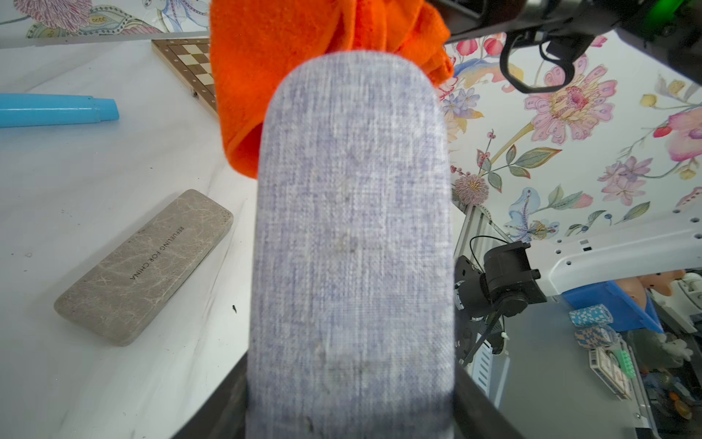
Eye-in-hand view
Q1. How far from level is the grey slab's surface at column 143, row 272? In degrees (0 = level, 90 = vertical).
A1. 1°

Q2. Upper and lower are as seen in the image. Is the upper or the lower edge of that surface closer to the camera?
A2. The lower edge

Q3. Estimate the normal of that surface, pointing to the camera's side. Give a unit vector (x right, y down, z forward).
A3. (0.46, -0.51, -0.73)

